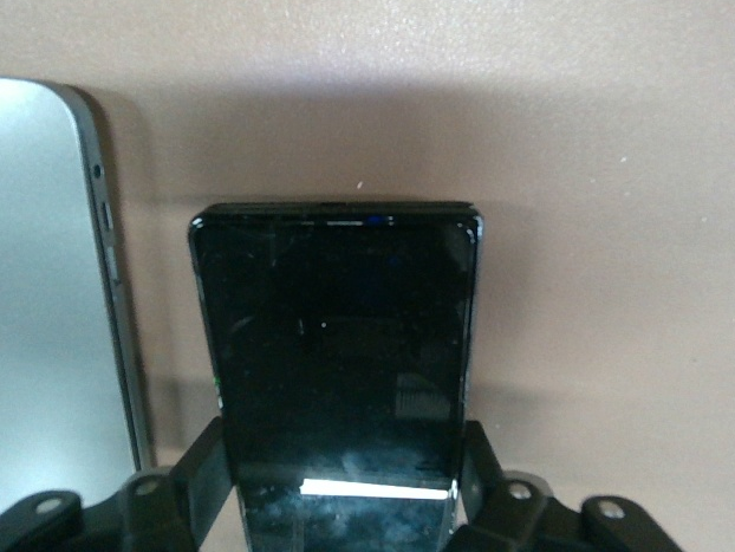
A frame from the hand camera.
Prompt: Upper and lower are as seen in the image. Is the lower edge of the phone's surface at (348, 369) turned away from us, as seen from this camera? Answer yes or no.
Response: yes

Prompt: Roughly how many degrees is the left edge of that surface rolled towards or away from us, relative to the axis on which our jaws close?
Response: away by 4 degrees

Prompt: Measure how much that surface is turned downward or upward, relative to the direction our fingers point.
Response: down by 16 degrees

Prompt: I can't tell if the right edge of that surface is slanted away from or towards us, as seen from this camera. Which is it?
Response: towards

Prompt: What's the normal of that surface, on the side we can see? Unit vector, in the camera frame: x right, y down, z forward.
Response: x=-0.09, y=0.39, z=-0.91

